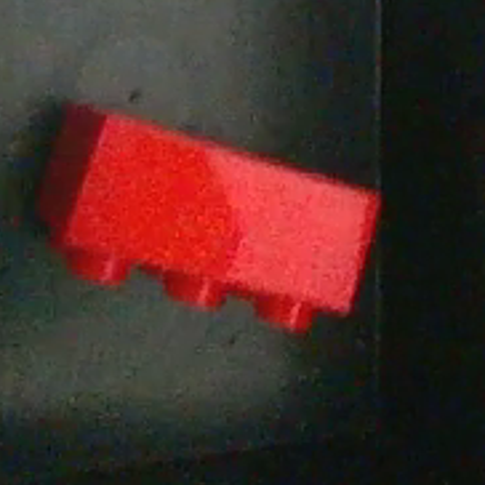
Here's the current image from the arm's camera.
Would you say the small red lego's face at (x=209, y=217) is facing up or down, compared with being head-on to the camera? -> down
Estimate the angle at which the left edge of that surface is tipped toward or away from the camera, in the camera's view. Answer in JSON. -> {"direction": "toward", "degrees": 14}
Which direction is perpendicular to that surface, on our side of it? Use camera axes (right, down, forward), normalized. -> [0.27, 0.20, -0.94]
